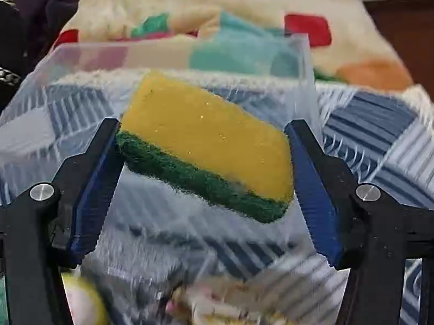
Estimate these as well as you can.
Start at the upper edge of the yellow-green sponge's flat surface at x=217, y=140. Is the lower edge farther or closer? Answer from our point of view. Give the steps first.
Normal (right, down, forward): (0.28, -0.44, -0.86)
Result: closer
